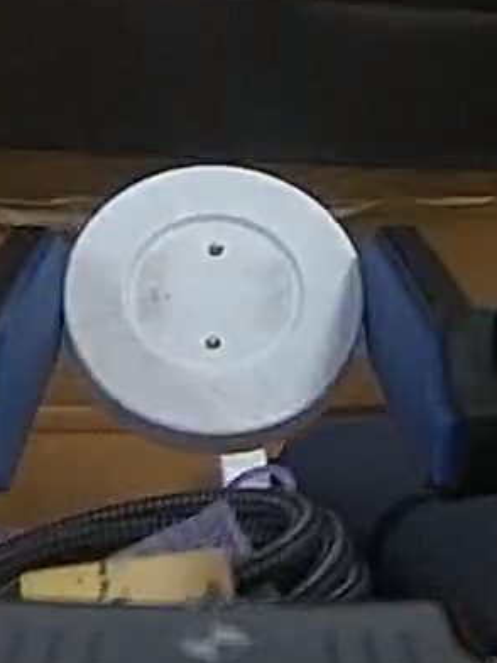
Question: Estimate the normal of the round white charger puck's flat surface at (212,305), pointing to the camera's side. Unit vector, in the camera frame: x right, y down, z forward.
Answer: x=-0.01, y=-0.37, z=-0.93

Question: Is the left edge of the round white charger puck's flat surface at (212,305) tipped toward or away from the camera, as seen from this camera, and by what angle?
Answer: 2° away from the camera

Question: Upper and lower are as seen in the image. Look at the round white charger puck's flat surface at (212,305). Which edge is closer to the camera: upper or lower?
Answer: the lower edge

